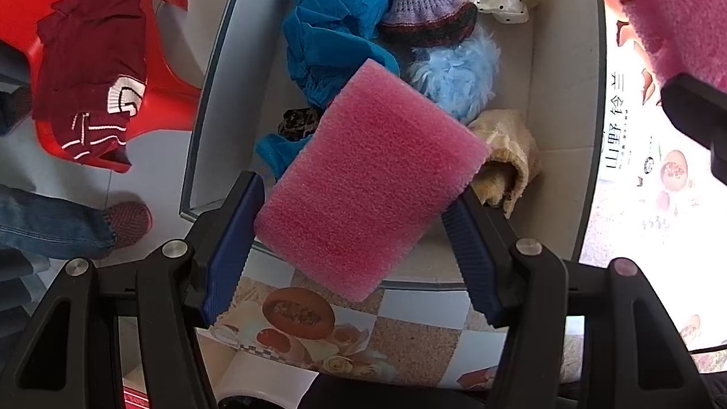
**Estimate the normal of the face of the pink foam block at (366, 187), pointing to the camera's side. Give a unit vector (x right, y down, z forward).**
(-0.04, 0.34, -0.94)

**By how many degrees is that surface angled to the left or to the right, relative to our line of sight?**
left by 2 deg

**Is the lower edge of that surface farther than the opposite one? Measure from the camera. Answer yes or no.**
yes

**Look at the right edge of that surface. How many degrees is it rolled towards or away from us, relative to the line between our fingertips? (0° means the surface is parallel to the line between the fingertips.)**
towards by 5 deg

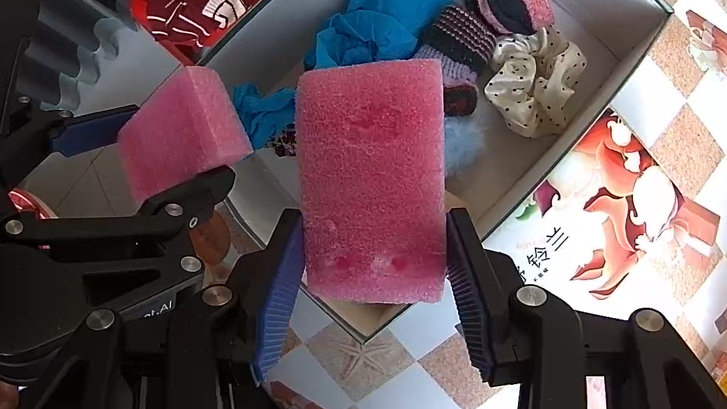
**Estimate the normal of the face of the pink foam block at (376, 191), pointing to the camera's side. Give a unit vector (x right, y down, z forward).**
(-0.22, 0.13, -0.97)

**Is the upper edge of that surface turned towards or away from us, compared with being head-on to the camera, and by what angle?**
towards by 6 deg

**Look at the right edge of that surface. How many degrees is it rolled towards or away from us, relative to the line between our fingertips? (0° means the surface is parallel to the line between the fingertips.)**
towards by 11 deg

